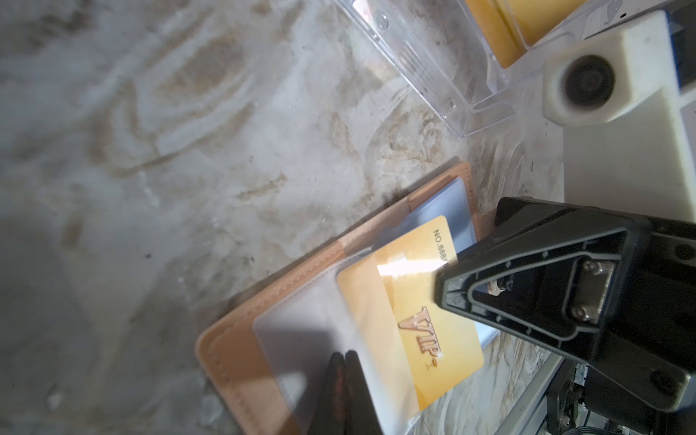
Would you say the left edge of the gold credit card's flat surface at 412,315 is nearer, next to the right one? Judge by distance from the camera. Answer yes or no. yes
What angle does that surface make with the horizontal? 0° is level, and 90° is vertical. 19°
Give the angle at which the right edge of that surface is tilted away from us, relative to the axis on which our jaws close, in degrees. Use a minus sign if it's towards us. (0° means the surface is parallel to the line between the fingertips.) 17
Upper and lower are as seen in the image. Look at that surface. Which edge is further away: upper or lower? the lower edge
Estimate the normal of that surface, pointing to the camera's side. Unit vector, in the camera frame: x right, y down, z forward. [0.32, 0.07, -0.95]
